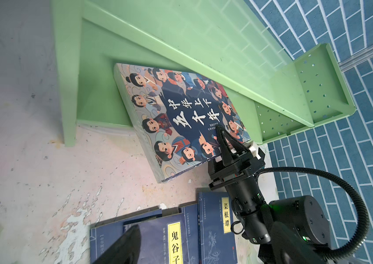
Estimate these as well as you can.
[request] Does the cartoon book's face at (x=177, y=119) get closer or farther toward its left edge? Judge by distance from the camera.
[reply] closer
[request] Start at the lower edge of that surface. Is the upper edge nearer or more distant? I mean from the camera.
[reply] more distant
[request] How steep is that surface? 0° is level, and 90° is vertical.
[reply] 6°
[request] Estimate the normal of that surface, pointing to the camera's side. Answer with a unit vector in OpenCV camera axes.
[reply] [0.51, -0.44, -0.74]
